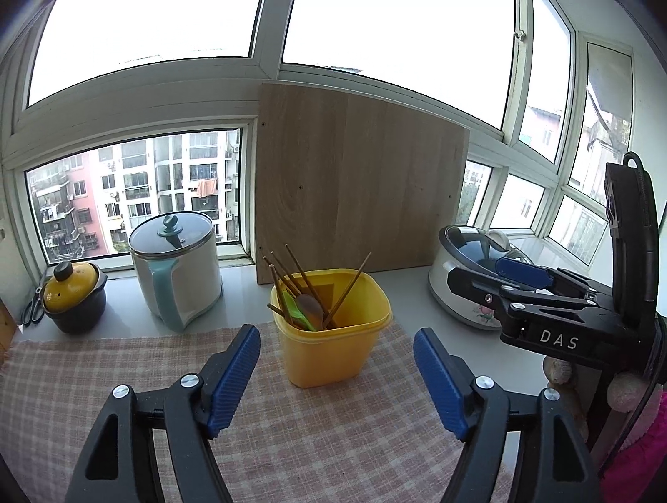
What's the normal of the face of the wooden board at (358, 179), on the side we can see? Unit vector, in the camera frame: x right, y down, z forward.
x=0.37, y=0.37, z=-0.85
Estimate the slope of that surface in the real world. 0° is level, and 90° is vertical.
81°.
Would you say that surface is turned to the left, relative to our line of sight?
No.
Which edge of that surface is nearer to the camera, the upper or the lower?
Upper.
